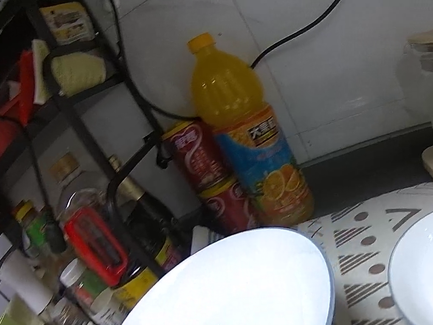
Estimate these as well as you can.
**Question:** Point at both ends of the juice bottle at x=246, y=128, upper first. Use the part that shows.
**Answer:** x=198, y=35 and x=294, y=225

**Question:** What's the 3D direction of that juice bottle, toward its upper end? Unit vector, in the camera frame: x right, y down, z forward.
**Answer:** [-0.48, -0.86, -0.18]

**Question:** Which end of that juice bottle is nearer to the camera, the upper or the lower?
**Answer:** Upper.

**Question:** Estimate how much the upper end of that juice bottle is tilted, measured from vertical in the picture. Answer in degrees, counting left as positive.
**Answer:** 27

